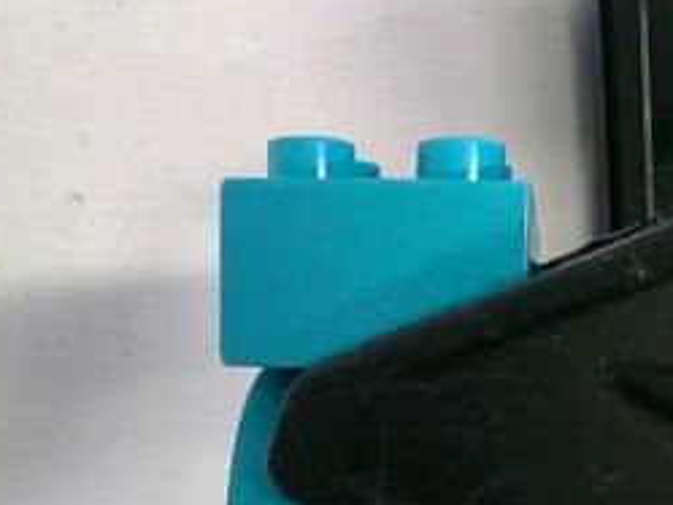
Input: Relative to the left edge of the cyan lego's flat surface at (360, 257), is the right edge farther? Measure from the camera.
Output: No
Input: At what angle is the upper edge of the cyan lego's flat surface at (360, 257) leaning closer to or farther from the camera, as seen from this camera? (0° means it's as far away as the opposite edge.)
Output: Closer to the camera by 1 degree
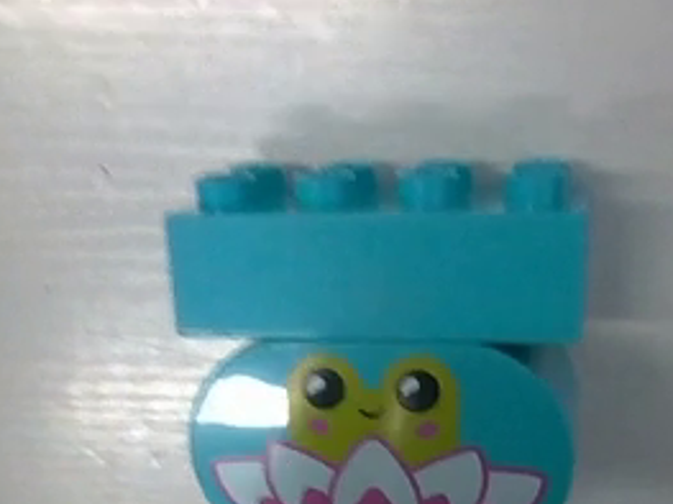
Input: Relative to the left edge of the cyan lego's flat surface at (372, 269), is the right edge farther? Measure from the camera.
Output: No
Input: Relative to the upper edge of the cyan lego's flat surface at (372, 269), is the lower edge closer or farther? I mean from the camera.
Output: Farther
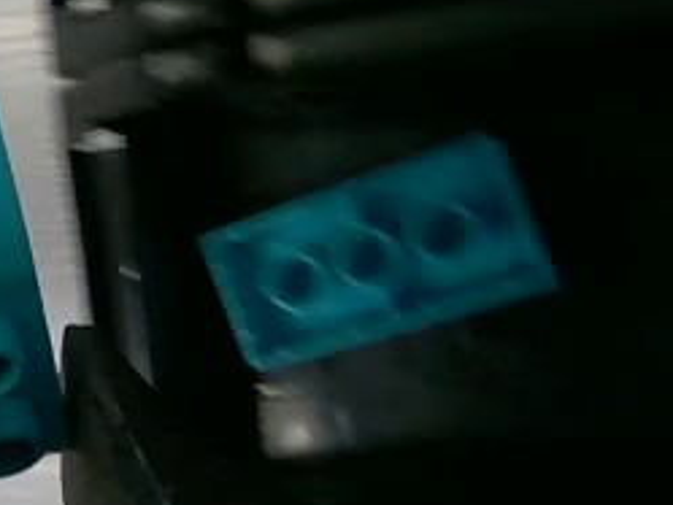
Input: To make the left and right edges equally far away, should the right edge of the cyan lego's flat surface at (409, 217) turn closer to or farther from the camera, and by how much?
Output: 0 degrees
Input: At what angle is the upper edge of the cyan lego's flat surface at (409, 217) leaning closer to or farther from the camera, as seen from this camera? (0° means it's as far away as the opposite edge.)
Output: Closer to the camera by 2 degrees
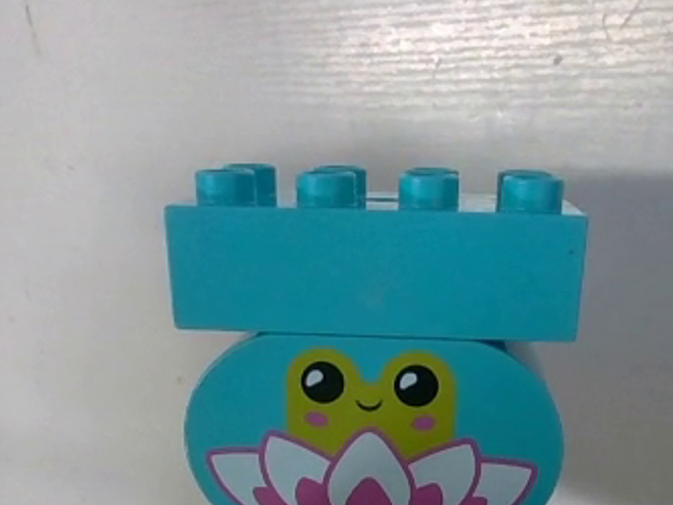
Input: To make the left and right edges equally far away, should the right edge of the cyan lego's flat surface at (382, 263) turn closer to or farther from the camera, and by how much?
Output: Turn it farther from the camera by 4 degrees
